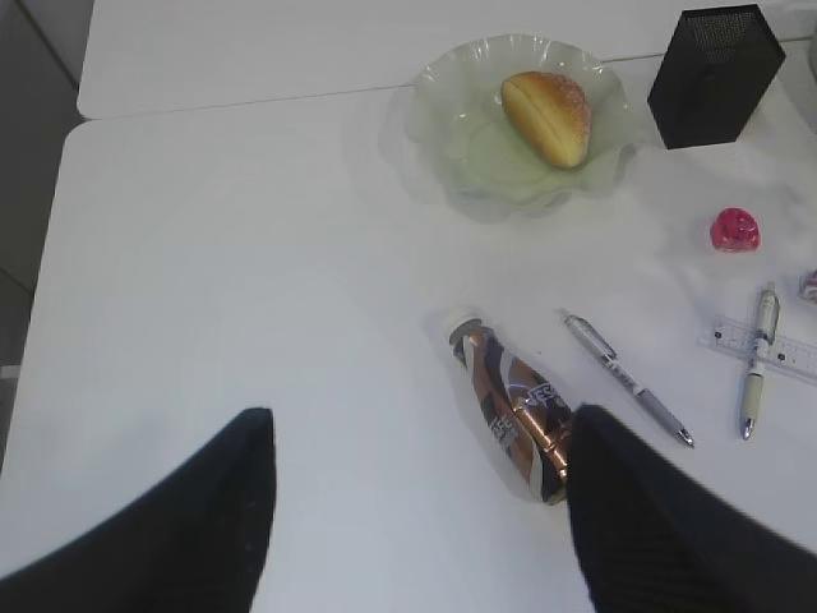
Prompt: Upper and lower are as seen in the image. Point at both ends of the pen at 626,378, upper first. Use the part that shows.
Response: 567,314 and 691,447

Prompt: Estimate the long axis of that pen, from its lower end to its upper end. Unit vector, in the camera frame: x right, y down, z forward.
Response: (-0.56, -0.72, 0.41)

